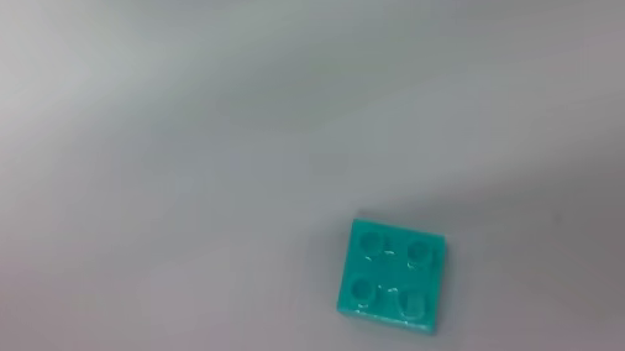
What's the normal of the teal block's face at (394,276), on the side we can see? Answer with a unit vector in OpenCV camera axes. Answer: (-0.15, -0.36, -0.92)
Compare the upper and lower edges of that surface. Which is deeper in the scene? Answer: the upper edge
